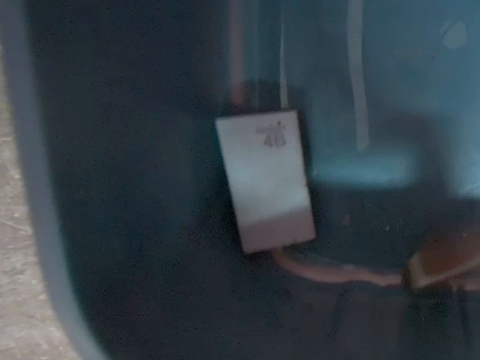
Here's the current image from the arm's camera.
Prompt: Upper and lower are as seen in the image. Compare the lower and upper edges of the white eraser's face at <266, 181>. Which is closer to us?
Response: The upper edge

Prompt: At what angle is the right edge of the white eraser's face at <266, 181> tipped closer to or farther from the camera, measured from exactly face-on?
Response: 8° closer to the camera

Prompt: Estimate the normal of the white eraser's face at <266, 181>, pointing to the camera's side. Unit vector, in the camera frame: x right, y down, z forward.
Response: [-0.18, 0.24, -0.95]

